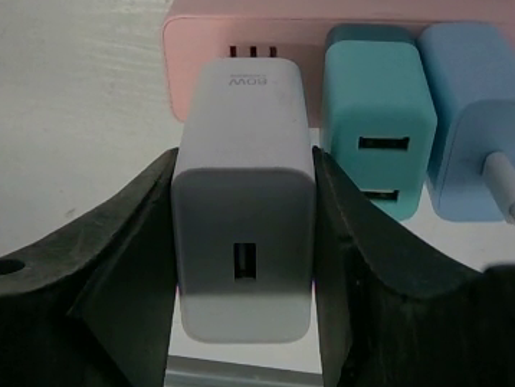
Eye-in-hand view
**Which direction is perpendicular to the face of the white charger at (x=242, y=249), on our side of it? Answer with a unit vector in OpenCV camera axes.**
x=0.05, y=0.57, z=-0.82

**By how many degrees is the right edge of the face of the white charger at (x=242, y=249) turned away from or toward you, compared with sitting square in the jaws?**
5° away.

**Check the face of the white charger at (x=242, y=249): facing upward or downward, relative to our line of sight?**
Down.

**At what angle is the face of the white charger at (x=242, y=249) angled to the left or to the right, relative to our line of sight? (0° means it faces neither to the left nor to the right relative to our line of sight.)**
2° right.

